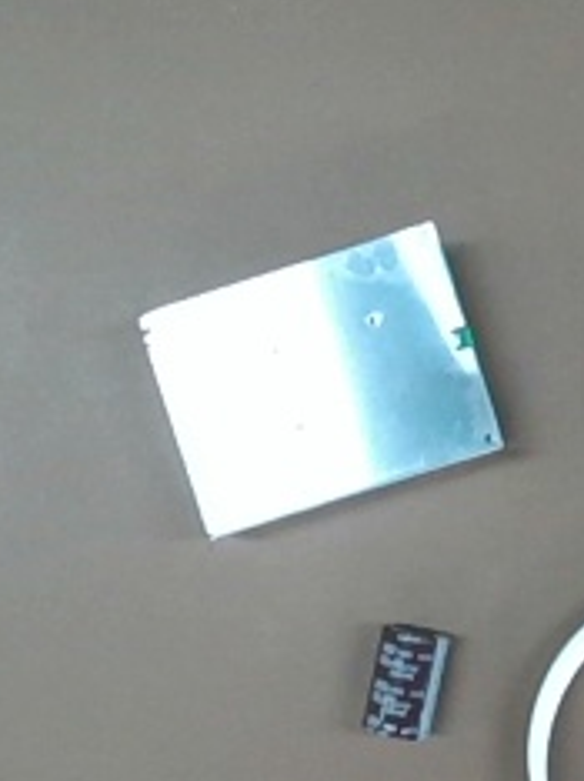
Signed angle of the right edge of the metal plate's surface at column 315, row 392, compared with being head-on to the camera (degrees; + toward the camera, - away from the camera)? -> 7
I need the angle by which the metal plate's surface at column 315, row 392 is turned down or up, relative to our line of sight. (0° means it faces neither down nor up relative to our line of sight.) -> 2° up
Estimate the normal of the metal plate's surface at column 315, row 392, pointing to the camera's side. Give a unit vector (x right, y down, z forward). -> (-0.13, -0.03, -0.99)
